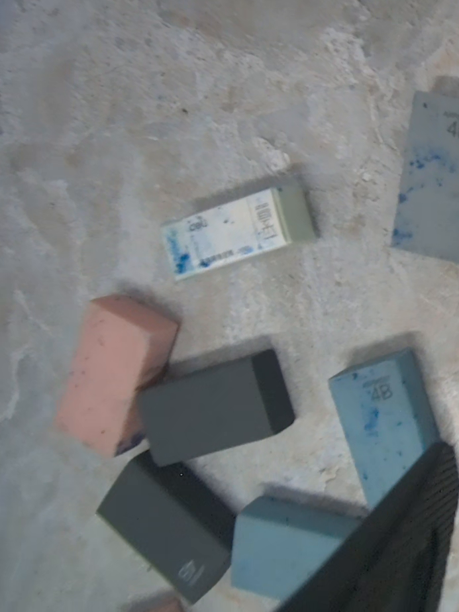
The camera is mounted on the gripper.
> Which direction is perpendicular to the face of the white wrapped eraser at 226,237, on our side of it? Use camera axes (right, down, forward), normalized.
[-0.71, 0.21, -0.67]
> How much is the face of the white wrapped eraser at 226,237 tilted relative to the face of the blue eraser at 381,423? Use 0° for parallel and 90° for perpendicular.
1 degree.
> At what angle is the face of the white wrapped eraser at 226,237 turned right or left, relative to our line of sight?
47 degrees left.
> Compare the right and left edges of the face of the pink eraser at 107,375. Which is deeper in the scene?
The left edge.
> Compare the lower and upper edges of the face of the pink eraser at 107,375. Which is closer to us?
The upper edge.
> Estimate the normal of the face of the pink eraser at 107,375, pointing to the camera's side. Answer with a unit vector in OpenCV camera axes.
[-0.70, 0.21, -0.68]
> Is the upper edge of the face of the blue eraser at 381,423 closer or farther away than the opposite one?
Closer.
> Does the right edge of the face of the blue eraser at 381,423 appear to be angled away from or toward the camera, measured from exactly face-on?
Toward the camera.
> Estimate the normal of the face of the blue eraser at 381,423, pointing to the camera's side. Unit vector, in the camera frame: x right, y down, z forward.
[-0.71, 0.20, -0.68]
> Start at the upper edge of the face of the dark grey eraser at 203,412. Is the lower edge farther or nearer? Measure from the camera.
Farther.
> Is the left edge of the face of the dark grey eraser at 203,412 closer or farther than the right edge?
Farther.
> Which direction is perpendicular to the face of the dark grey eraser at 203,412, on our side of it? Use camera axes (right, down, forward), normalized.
[-0.70, 0.21, -0.68]
